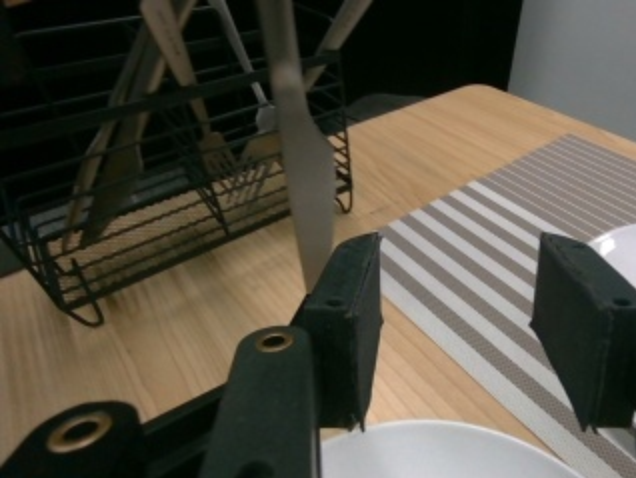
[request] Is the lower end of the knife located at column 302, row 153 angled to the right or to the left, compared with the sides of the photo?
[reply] right
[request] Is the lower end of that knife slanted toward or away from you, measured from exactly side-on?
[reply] away
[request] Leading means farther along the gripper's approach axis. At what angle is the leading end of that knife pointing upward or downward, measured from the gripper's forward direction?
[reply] 71 deg down
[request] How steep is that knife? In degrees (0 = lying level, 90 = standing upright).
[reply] 87 deg
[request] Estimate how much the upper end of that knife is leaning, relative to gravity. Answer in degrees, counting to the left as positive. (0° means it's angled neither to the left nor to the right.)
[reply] -2
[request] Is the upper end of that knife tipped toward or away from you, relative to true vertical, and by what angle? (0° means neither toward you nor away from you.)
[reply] 2 deg away
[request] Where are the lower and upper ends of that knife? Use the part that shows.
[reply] column 324, row 288 and column 277, row 0
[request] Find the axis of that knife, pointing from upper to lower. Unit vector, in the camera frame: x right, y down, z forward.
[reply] (0.13, 0.80, 0.59)
